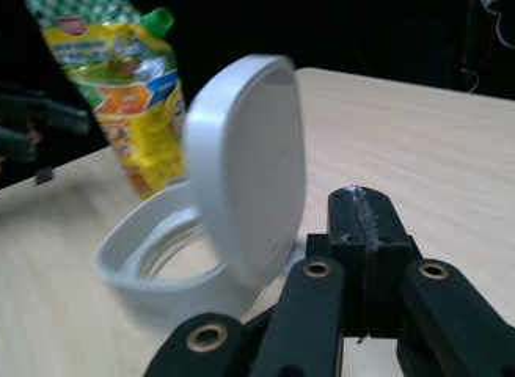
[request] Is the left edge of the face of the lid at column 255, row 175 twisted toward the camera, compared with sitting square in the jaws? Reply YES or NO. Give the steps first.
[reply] Normal (right, down, forward): [0.92, 0.12, -0.38]
Line between the fingertips: [0.98, 0.01, -0.18]
Result: YES
